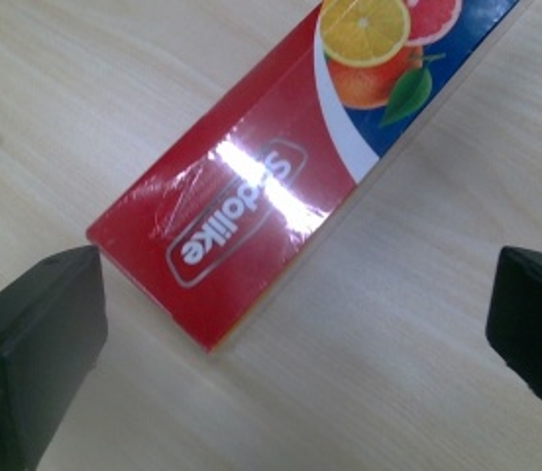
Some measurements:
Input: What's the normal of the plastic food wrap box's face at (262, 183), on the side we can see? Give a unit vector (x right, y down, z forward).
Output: [-0.08, -0.17, -0.98]
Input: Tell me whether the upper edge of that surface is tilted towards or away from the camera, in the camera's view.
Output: away
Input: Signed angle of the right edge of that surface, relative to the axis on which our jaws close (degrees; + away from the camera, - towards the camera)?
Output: -7
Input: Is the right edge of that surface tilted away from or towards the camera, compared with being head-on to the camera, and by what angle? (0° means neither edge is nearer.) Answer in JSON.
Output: {"direction": "towards", "degrees": 6}
